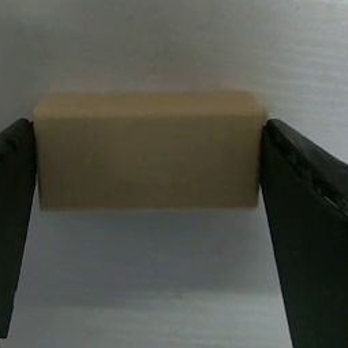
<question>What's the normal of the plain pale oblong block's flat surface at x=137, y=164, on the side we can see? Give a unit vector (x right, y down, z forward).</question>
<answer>[0.03, 0.45, -0.89]</answer>
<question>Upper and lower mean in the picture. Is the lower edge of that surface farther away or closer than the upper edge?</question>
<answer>Farther away</answer>
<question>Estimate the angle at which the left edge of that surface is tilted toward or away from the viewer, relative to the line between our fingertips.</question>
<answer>0°</answer>
